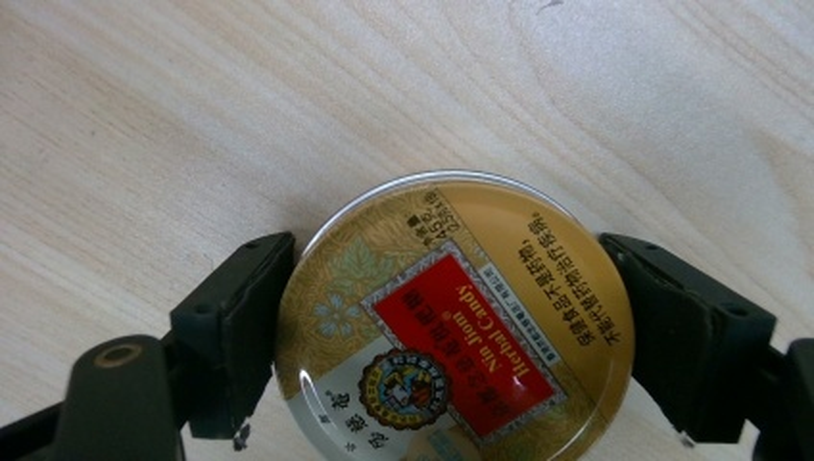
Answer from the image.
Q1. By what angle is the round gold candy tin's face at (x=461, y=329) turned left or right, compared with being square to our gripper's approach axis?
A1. left by 1°

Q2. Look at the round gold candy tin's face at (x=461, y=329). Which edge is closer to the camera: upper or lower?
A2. upper

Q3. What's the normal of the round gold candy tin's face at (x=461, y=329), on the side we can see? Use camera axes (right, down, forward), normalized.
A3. [-0.01, 0.24, -0.97]

